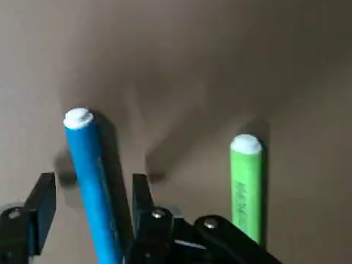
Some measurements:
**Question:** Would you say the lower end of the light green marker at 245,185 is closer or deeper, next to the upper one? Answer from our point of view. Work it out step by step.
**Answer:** Ends: lower 248,241; upper 243,134
Axis, upper to lower (right, down, forward): (0.09, 0.89, 0.45)
Result: deeper

